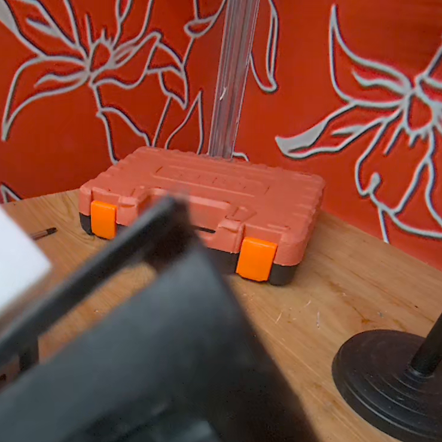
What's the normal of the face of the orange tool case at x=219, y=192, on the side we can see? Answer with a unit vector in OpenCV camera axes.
x=0.12, y=-0.90, z=-0.42

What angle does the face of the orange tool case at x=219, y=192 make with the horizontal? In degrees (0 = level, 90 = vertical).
1°.

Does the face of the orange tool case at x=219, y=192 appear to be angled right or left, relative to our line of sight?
Right.

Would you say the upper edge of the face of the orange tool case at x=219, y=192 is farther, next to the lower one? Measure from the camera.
Yes.

